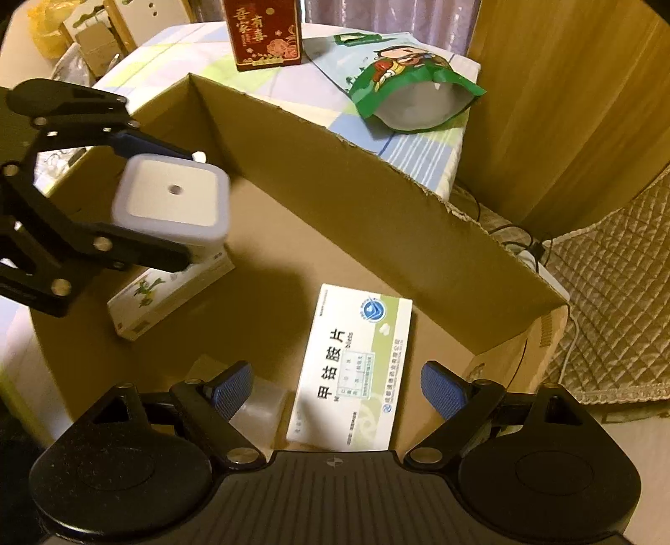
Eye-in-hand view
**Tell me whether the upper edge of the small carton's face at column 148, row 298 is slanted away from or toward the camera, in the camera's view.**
Away from the camera.

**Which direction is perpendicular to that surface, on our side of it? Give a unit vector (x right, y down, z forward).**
(-0.01, -0.40, -0.92)

